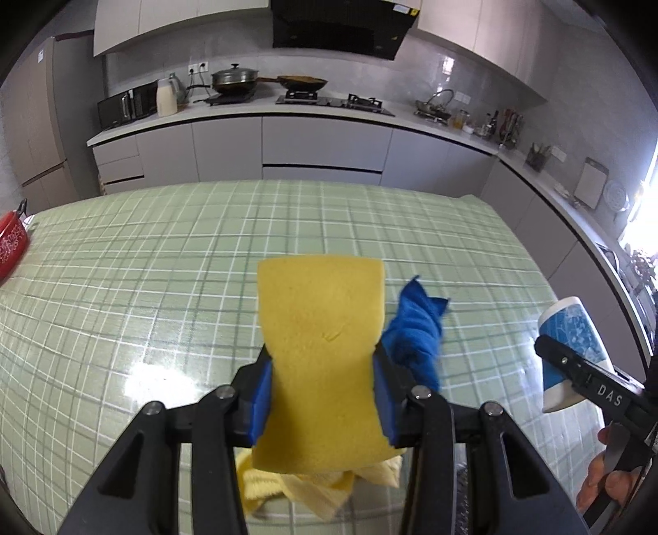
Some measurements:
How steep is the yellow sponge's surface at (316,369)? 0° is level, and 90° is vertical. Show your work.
Normal (right, down, forward): (0.09, -0.40, -0.91)
Up: (0.12, -0.69, -0.71)
Result: 20°
